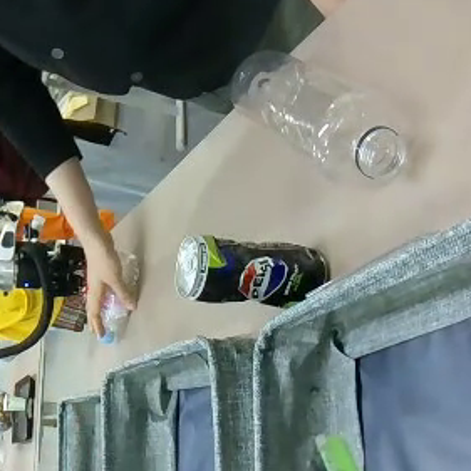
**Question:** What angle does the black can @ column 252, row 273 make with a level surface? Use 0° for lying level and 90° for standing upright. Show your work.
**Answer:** Ends: left column 176, row 269; right column 329, row 277
Axis, right to left (right, down, forward): (-0.90, -0.07, -0.43)
Up: (-0.87, -0.17, -0.46)
Result: 84 degrees

